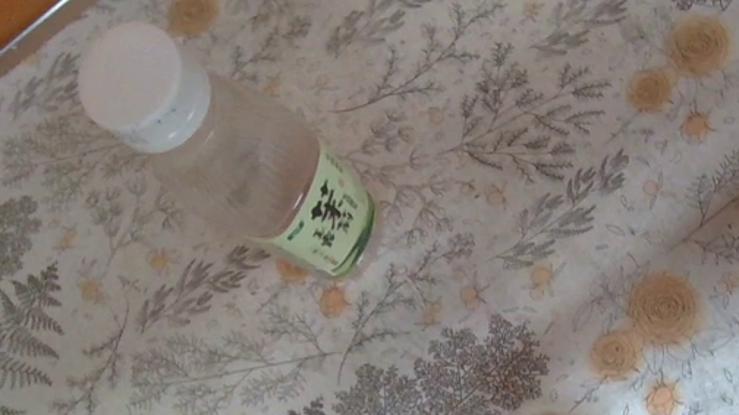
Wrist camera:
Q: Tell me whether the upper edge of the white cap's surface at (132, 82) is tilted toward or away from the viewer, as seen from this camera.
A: away from the viewer
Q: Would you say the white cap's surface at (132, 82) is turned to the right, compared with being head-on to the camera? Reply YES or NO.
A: NO
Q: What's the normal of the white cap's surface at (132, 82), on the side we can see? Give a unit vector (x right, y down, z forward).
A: (-0.26, -0.31, -0.92)
